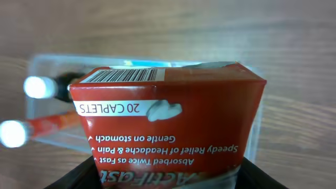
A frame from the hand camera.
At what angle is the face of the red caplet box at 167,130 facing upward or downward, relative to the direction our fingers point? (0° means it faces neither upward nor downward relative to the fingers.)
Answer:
1° down
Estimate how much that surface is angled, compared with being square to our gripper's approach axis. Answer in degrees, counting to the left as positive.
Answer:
1
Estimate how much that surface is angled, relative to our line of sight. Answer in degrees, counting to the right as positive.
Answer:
-1
